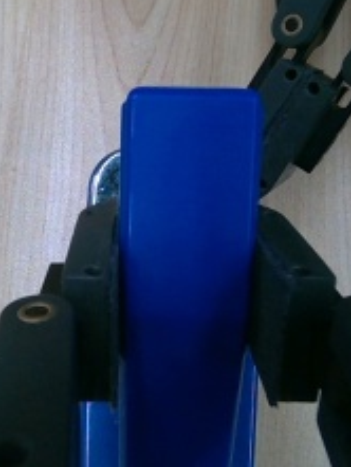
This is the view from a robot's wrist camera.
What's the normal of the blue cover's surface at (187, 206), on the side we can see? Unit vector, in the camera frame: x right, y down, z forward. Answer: (0.06, -0.08, -0.99)
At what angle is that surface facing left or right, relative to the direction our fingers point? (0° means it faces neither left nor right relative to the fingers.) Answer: left by 2 deg
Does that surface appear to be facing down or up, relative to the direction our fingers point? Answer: up
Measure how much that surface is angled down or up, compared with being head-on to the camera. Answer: up by 8 deg
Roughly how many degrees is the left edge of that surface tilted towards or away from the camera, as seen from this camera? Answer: towards by 5 deg
